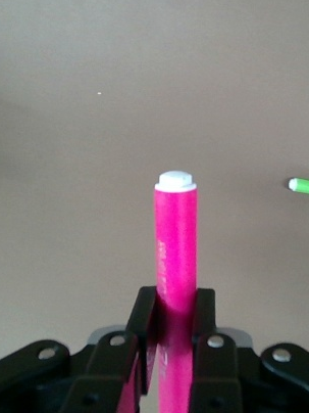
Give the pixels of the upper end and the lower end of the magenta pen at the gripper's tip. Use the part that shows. (179, 171) and (174, 412)
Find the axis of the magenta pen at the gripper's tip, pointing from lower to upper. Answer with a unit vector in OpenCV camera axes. [0.01, -0.98, -0.20]
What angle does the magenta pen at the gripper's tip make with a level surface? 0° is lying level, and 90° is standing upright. 7 deg
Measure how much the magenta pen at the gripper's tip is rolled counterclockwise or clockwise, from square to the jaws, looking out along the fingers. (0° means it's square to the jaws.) clockwise by 2 deg
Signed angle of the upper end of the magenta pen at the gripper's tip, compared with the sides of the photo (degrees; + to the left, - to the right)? -1
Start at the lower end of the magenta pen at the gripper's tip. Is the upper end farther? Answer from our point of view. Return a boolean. false
